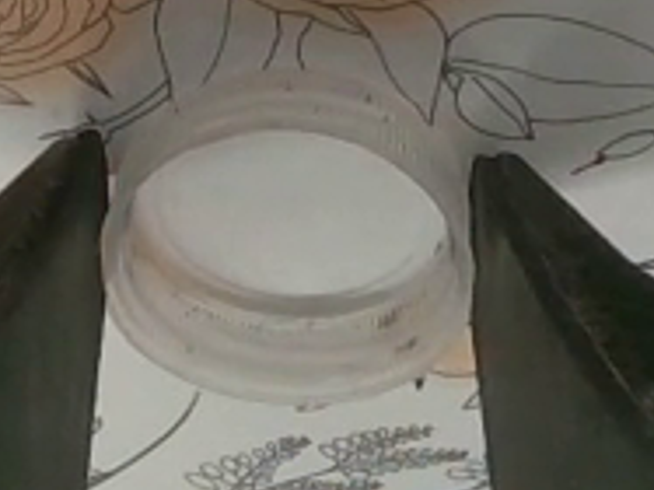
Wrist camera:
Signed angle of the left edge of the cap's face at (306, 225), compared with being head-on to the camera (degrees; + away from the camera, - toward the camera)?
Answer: 4
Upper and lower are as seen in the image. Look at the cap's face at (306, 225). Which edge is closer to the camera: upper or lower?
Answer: Upper.
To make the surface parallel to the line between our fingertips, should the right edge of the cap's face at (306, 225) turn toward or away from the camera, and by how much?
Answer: Turn it away from the camera by 3°.
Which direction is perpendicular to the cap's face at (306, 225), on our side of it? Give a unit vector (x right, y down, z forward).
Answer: [-0.04, 0.67, -0.74]
